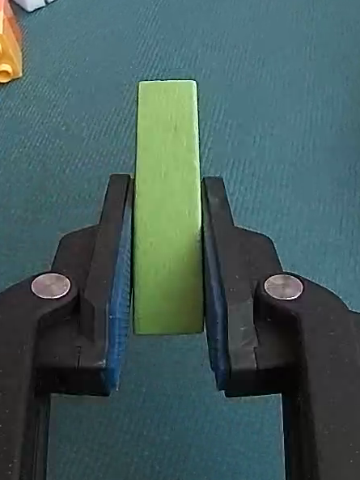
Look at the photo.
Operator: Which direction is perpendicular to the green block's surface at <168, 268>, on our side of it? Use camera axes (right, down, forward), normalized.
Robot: (0.00, 0.00, -1.00)
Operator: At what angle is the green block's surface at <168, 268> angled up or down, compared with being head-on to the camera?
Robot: 3 degrees down
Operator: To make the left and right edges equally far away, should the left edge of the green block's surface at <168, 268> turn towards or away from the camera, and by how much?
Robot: turn it 1 degree towards the camera
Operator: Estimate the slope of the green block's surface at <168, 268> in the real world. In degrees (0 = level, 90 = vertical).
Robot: 27 degrees
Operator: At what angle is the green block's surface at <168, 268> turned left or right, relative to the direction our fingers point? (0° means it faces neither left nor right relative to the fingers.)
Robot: 3 degrees left
